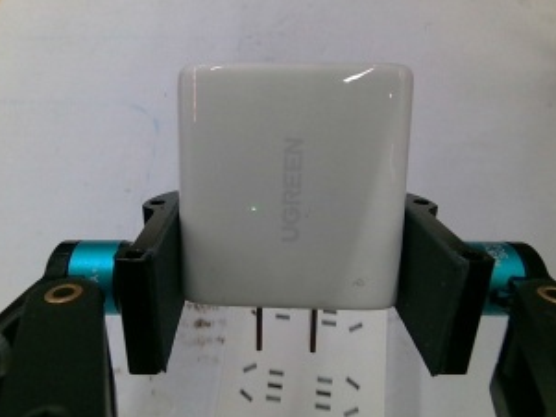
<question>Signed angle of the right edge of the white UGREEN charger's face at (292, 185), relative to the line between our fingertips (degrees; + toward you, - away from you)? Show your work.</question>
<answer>Normal (right, down, forward): (0.00, 0.15, -0.99)
Line between the fingertips: (1.00, 0.01, 0.07)
Result: 4</answer>
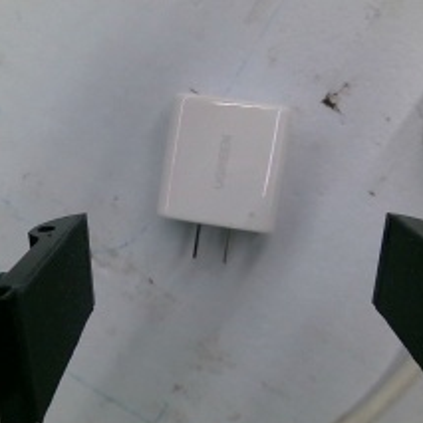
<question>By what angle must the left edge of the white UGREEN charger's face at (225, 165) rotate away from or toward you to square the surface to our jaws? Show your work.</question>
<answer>Normal (right, down, forward): (-0.06, -0.02, -1.00)
Line between the fingertips: (1.00, 0.01, 0.03)
Result: Turn it toward me by 5°.</answer>
